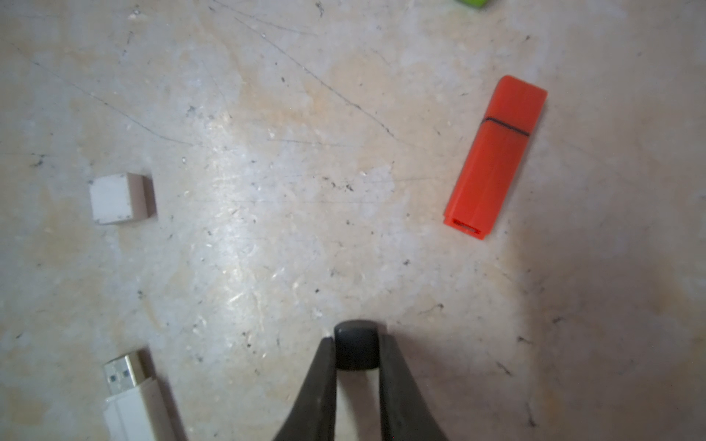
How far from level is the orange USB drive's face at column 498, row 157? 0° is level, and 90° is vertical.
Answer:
1°.
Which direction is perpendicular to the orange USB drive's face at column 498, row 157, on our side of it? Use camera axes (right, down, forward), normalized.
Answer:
[-0.06, 0.00, -1.00]
